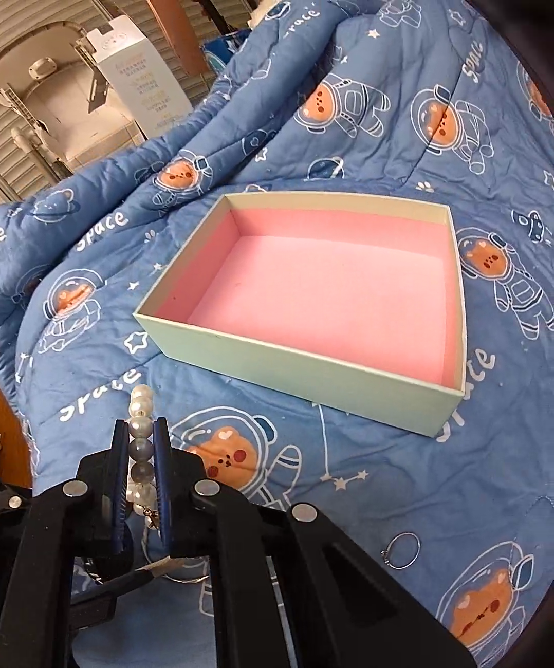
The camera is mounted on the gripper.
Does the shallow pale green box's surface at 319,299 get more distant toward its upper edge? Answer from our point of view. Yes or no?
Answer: yes
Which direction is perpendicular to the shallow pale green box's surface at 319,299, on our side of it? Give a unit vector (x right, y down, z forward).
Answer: [-0.18, -0.58, -0.79]
